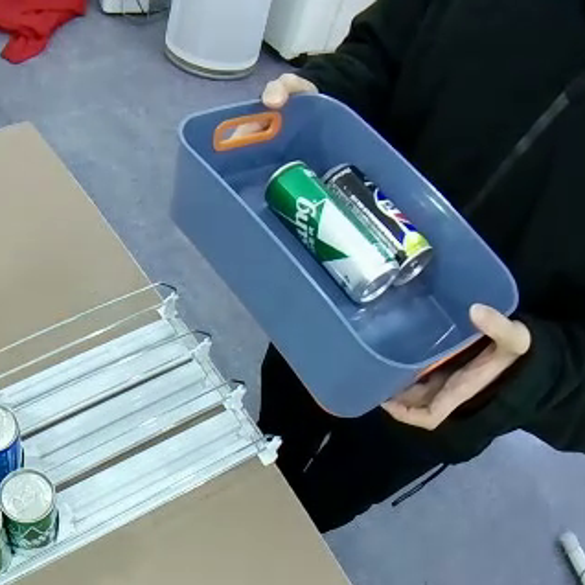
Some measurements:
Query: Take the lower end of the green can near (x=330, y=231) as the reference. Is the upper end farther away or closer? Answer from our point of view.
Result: farther away
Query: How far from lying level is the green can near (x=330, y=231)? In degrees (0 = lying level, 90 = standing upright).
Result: 2 deg
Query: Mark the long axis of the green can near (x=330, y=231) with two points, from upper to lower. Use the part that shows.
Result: (x=275, y=173) and (x=383, y=292)
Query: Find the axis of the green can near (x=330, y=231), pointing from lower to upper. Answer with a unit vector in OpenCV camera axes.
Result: [-0.61, -0.74, 0.29]
